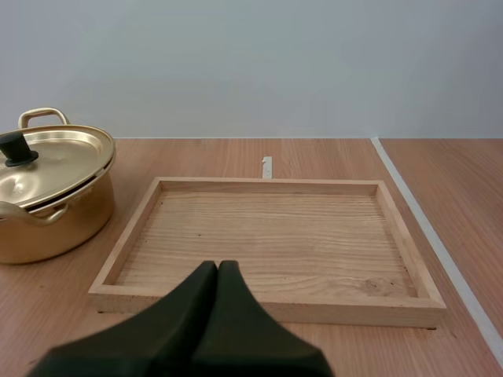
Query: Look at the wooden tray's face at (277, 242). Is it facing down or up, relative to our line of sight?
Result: Up.
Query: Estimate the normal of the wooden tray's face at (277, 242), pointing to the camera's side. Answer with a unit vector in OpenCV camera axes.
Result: [-0.03, -0.81, -0.59]
